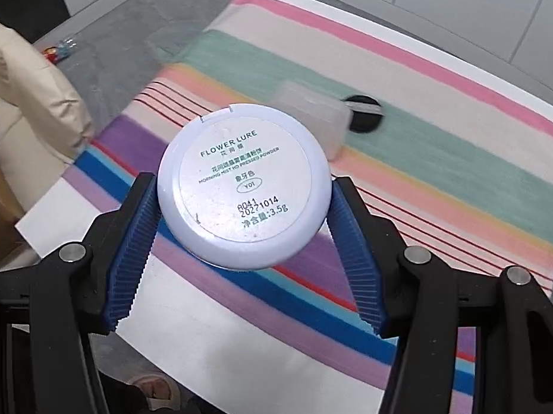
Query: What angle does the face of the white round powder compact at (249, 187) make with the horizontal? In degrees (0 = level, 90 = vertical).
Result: 10 degrees.
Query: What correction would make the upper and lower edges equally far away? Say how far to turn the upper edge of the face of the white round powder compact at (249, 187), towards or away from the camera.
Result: Turn it towards the camera by 17 degrees.
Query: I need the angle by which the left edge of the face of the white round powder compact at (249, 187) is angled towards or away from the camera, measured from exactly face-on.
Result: Towards the camera by 1 degree.
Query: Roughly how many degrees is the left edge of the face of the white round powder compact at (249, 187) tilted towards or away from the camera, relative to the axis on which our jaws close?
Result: 0 degrees.
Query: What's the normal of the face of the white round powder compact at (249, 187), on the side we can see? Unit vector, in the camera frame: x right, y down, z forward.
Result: [0.09, -0.24, -0.97]
